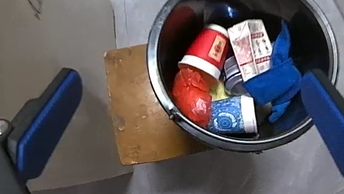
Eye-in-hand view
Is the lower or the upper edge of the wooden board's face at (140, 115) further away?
the upper edge
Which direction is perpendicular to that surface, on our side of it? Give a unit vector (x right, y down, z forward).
[-0.01, -0.21, -0.98]
